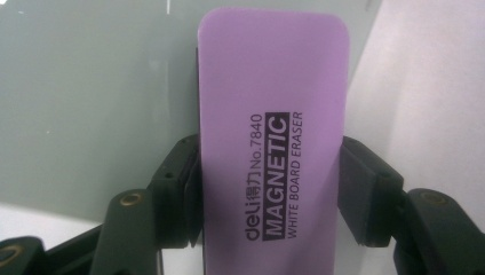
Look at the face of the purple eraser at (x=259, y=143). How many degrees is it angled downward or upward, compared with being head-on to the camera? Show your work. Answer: Normal (right, down, forward): [0.12, 0.08, -0.99]
Result: 6 deg downward
